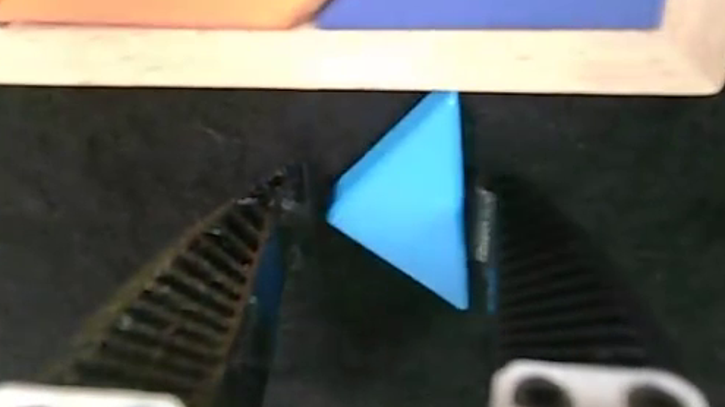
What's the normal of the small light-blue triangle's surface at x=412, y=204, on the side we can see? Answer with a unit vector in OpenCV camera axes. [-0.10, 0.61, -0.79]
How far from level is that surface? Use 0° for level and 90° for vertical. 2 deg
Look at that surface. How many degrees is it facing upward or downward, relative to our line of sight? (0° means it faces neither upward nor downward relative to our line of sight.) down by 38 deg
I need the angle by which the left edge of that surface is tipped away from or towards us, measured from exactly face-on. away by 3 deg
